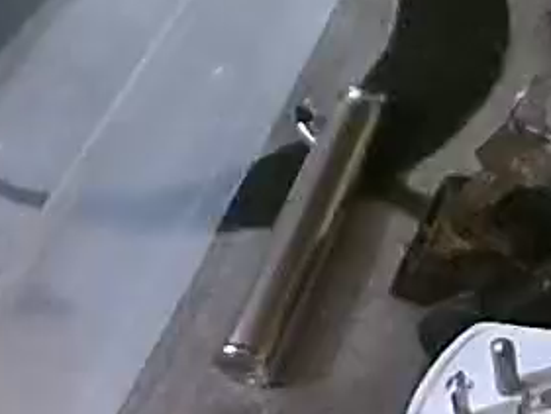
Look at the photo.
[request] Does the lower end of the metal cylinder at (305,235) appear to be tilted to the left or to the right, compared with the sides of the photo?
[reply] left
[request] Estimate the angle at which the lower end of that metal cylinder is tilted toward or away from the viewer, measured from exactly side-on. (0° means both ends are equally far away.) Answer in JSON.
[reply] {"direction": "toward", "degrees": 36}
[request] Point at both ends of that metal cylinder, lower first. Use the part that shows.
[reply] (242,380) and (366,88)
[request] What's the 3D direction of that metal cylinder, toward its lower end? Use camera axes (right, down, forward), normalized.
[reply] [-0.33, 0.74, -0.58]
